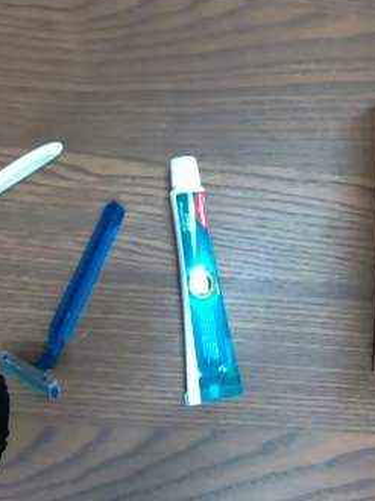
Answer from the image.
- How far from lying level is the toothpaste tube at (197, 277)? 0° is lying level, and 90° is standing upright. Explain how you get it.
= Ends: lower (215, 401); upper (181, 157)
Axis, upper to lower (right, down, forward): (0.14, 0.99, -0.02)
Up: (0.04, -0.14, -0.99)
Result: 6°
